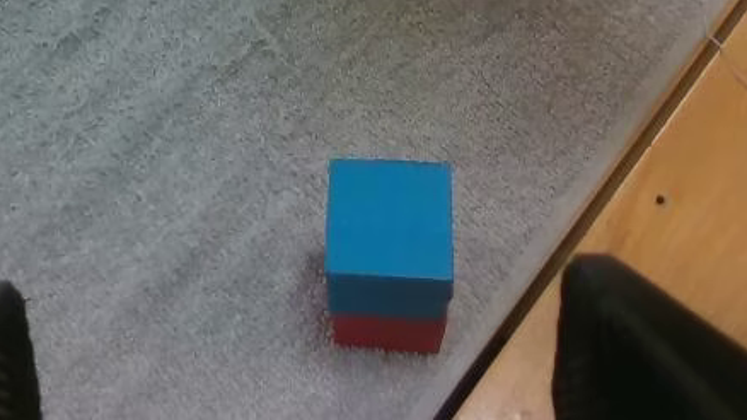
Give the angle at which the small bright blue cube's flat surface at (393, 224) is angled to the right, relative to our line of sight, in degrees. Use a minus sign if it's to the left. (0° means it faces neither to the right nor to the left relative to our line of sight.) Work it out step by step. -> Normal (right, down, forward): (0.03, -0.39, -0.92)
Result: 3
